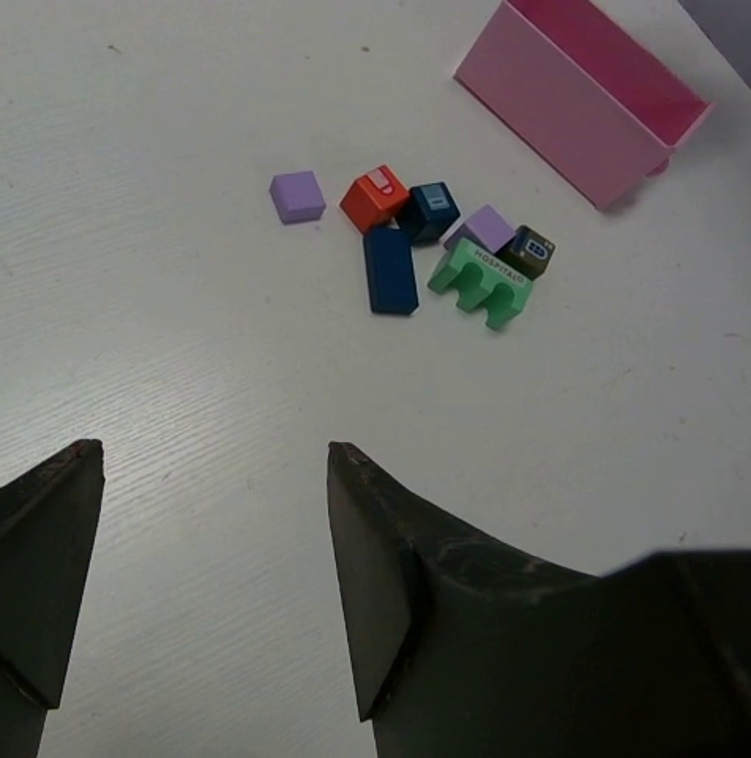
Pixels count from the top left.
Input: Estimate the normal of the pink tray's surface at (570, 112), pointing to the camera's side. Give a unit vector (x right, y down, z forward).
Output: x=-0.58, y=0.62, z=-0.52
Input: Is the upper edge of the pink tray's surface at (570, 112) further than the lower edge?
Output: no
